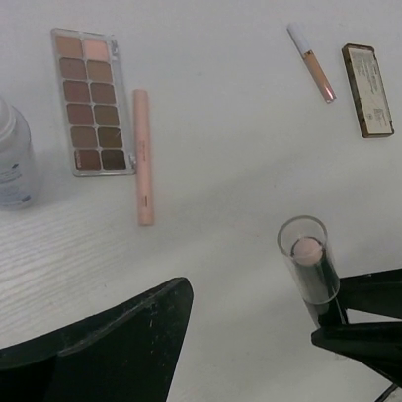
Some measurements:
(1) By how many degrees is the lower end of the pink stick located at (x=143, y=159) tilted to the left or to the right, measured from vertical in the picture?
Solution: To the right by 2 degrees
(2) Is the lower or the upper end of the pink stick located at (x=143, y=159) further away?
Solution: The upper end
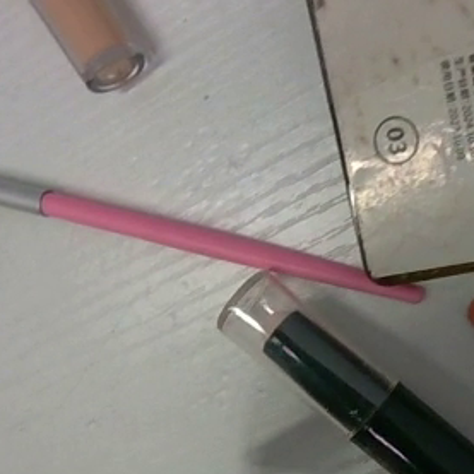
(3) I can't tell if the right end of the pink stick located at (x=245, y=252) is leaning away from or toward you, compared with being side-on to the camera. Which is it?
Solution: Toward me
